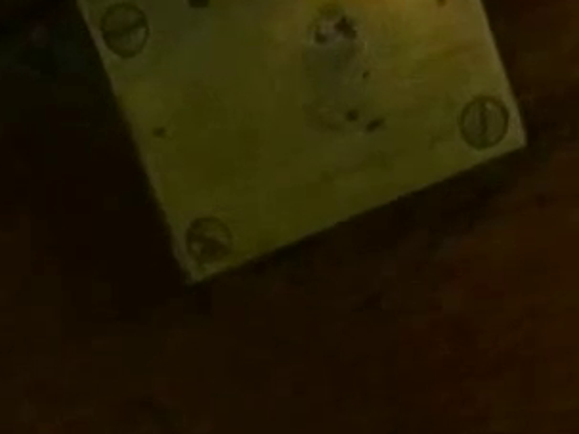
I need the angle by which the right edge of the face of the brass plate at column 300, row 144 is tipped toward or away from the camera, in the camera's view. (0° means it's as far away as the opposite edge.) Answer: Toward the camera by 3 degrees.
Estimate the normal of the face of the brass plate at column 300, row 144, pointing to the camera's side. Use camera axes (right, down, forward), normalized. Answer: (-0.07, 0.03, -1.00)
